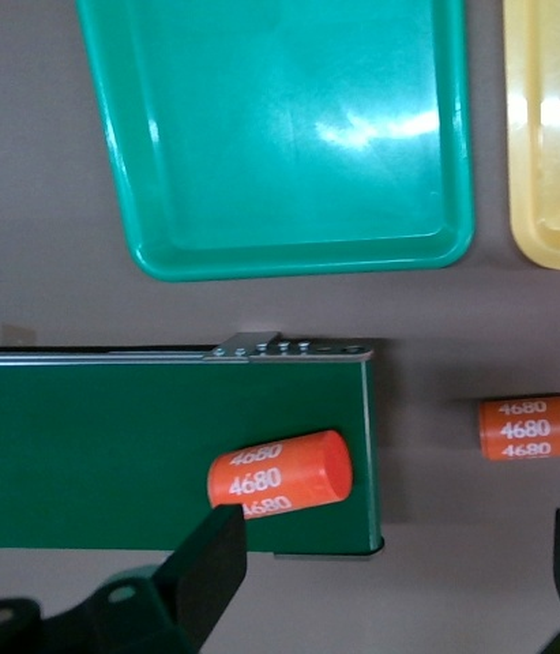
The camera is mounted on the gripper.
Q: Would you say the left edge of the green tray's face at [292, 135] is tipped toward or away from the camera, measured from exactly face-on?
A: Away from the camera.
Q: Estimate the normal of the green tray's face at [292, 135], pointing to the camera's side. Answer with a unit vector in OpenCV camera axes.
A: x=-0.33, y=0.27, z=-0.91
